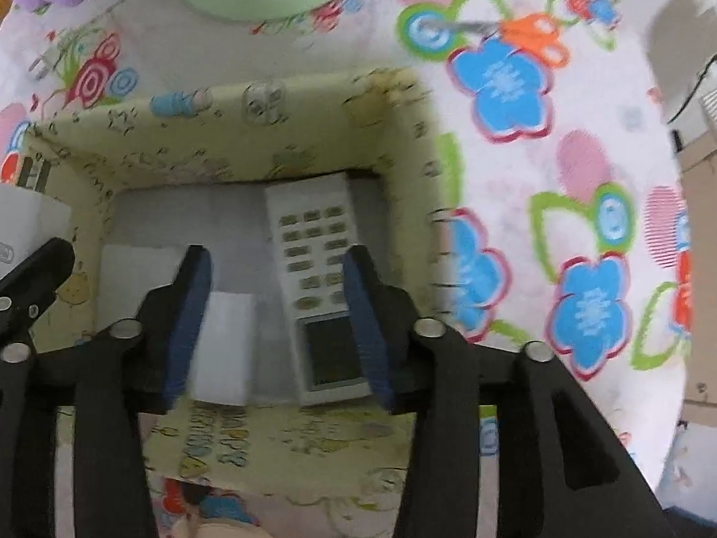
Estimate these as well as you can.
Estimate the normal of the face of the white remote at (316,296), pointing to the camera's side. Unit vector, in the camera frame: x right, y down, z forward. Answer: (0.07, -0.05, -1.00)
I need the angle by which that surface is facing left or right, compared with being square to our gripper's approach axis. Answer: left by 10°
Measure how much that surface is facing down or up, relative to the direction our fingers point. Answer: up by 34°
